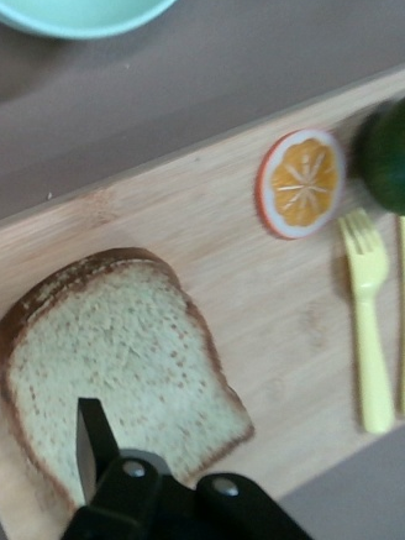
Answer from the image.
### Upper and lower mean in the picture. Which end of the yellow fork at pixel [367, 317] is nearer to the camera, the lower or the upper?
the upper end

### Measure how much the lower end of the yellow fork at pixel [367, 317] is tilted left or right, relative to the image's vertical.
right by 4°

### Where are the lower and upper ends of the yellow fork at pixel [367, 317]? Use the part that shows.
[377, 435] and [359, 208]

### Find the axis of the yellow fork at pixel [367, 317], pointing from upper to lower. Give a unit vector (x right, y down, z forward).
[0.16, 0.86, 0.48]

